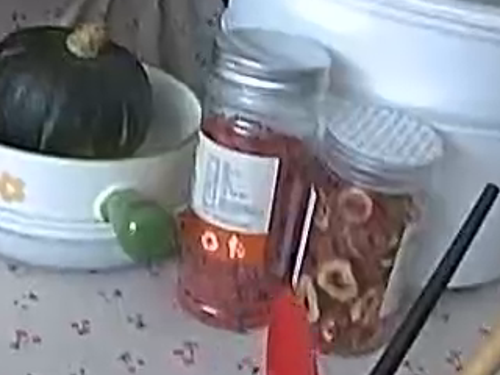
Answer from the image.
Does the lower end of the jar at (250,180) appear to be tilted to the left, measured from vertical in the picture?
yes

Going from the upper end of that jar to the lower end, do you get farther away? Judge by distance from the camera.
yes

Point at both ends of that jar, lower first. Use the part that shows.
(221,328) and (277,32)

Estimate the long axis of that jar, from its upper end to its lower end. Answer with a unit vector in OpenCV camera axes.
[-0.18, 0.90, 0.40]

